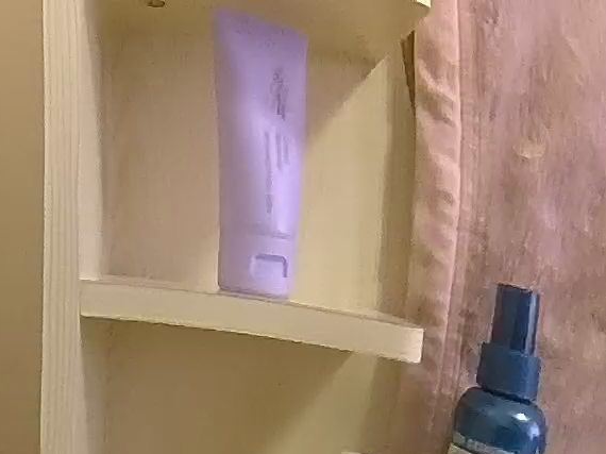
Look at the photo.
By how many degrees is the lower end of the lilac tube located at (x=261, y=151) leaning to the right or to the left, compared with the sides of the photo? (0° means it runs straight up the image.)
to the right by 1 degree

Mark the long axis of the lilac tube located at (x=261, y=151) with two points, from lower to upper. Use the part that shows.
(x=259, y=294) and (x=256, y=10)

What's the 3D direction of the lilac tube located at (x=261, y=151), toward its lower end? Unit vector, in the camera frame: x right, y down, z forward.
(-0.08, 1.00, -0.04)

